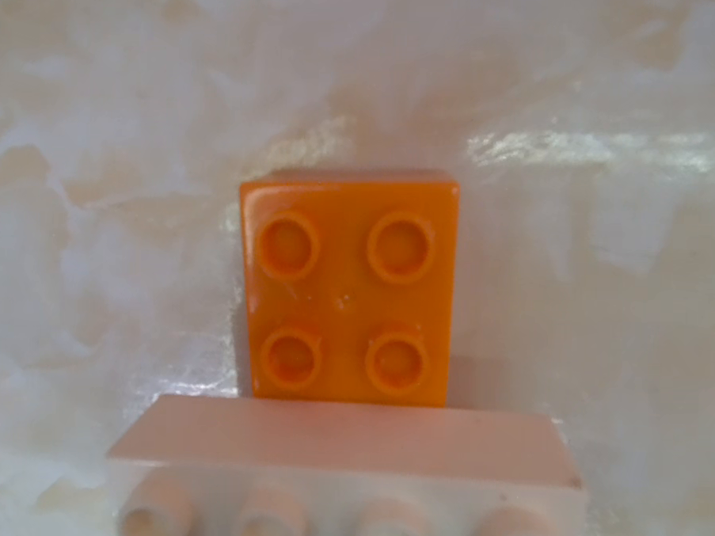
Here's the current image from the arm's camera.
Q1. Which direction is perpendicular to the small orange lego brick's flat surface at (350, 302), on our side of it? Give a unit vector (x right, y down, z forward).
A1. x=-0.05, y=0.21, z=-0.98

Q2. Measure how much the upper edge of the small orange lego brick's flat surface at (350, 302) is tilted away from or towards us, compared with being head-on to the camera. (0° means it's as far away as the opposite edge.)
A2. Towards us by 16 deg.

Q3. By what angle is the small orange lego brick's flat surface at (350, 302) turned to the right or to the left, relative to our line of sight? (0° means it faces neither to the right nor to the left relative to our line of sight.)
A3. To the left by 4 deg.

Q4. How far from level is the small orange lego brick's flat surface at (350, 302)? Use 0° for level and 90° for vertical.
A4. 1 deg.

